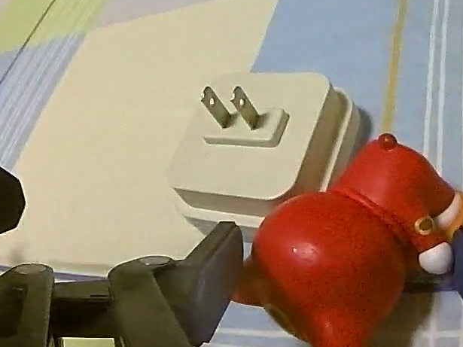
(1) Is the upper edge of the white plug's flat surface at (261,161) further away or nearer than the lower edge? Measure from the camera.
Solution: further away
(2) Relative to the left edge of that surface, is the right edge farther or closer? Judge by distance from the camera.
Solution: closer
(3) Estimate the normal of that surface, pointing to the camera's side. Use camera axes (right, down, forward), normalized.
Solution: x=-0.47, y=-0.52, z=-0.71
